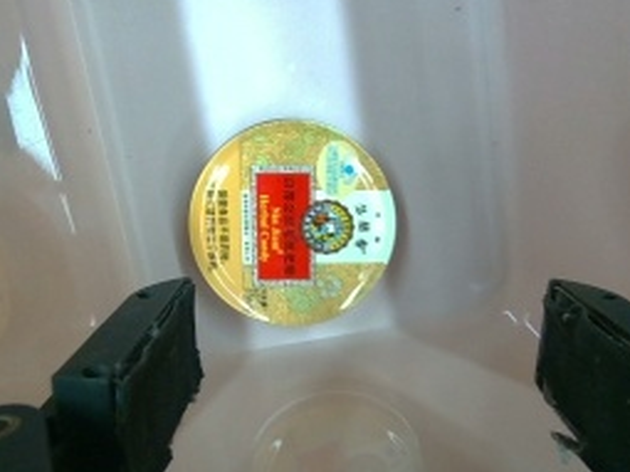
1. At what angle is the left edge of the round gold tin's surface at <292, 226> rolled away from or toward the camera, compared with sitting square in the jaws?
3° toward
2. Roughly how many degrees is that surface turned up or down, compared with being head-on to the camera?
6° down
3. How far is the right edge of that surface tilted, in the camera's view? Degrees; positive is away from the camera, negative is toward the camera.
0
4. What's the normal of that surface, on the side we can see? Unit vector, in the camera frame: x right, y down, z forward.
[0.04, 0.12, -0.99]
